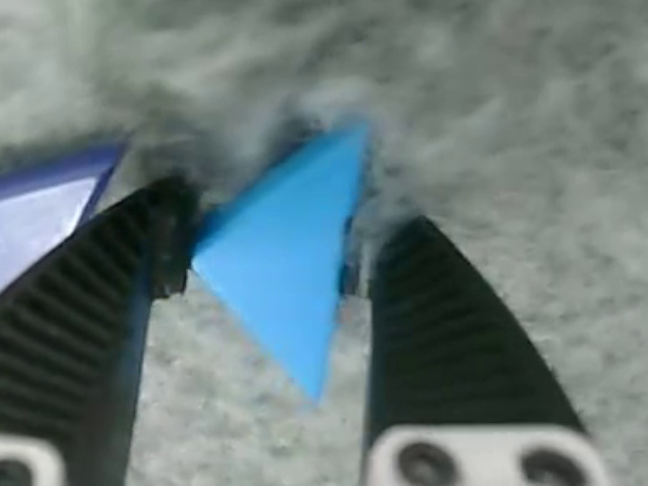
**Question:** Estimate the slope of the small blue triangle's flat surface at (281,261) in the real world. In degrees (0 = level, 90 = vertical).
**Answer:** 5 degrees

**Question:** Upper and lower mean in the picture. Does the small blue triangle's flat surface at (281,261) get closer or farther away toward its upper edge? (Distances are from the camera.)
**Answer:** closer

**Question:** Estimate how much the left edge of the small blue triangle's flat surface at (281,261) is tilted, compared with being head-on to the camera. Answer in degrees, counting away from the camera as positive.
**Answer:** 0

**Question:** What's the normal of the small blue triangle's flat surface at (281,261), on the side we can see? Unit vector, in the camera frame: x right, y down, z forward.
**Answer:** (0.05, 0.51, -0.86)

